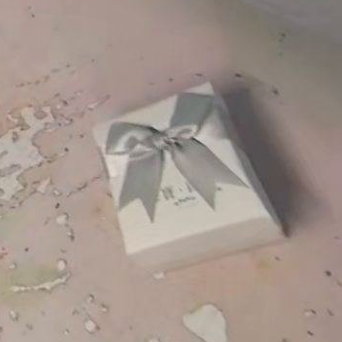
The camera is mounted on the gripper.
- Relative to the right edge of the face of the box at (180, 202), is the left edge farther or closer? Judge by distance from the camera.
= farther
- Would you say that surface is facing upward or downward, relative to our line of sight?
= up
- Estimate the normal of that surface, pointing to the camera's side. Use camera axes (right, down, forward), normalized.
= (-0.30, -0.24, -0.92)
